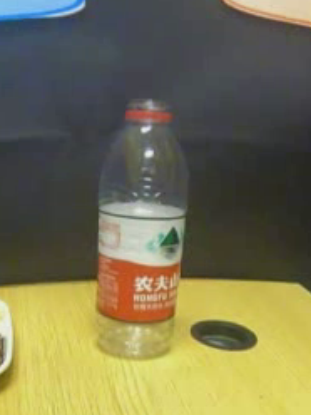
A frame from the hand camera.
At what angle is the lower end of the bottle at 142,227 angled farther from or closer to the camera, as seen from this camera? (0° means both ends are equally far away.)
farther by 5 degrees
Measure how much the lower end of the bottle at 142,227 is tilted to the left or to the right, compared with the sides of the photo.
left by 3 degrees
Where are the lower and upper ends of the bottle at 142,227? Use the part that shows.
133,357 and 147,101
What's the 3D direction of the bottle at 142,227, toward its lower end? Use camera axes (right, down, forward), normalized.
x=-0.07, y=1.00, z=0.03
